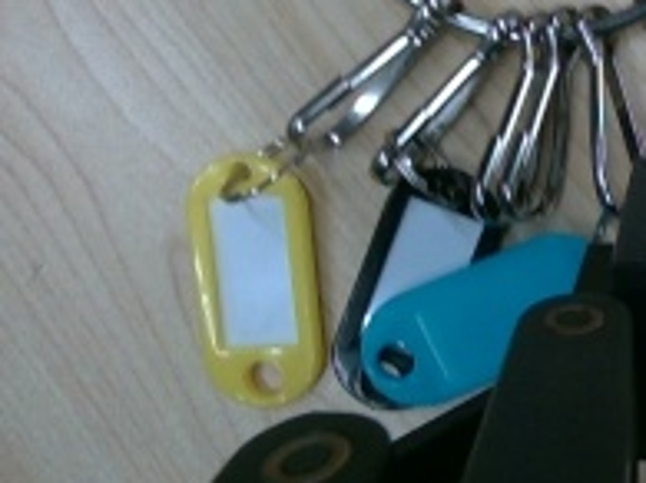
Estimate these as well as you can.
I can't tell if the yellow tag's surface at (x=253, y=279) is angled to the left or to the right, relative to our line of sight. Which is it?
Left.
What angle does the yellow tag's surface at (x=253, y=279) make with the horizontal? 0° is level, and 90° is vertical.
0 degrees.
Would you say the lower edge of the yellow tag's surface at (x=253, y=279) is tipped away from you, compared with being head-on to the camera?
Yes.
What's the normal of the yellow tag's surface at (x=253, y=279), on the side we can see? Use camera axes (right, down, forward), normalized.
[-0.42, 0.16, -0.89]
